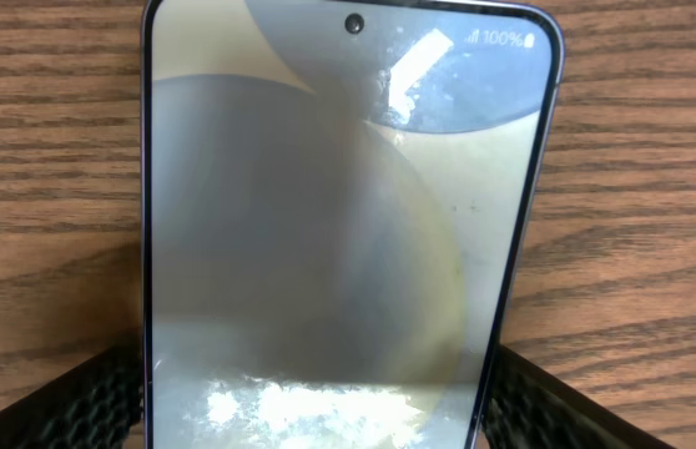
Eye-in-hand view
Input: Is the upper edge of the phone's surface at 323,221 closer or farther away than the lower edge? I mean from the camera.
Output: Closer.
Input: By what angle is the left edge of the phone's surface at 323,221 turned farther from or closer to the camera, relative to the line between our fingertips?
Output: 0°.
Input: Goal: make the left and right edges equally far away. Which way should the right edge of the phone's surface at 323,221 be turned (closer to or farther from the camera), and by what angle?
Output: Turn it 4° closer to the camera.
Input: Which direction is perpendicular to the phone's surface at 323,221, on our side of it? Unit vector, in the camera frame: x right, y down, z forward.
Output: x=0.12, y=0.25, z=-0.96
